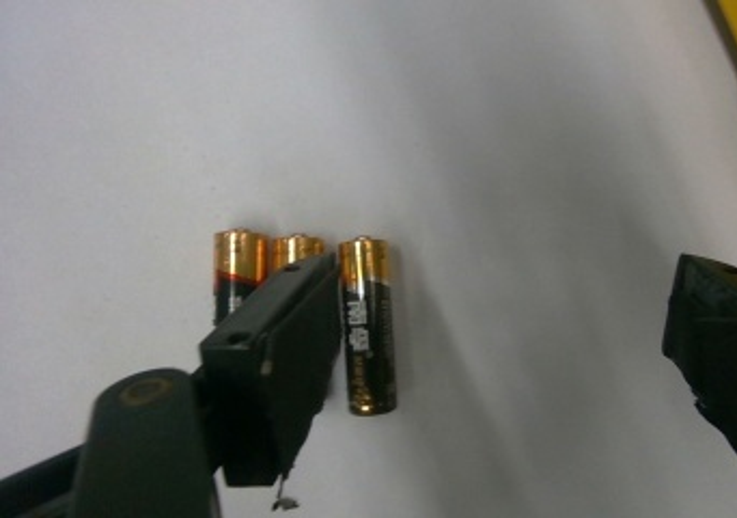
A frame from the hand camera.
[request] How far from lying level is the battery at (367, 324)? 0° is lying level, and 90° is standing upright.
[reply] 1 degree
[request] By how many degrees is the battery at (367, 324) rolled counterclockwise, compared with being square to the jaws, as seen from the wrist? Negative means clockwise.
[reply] 4
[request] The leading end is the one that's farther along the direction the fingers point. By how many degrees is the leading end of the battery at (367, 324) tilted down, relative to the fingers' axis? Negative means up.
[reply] -69
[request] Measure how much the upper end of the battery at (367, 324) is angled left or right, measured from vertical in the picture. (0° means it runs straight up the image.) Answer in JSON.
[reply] {"direction": "left", "degrees": 3}
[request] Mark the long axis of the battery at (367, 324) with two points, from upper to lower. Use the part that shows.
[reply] (362, 238) and (373, 415)
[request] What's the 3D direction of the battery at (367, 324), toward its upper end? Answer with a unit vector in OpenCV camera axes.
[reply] [-0.06, -1.00, 0.06]
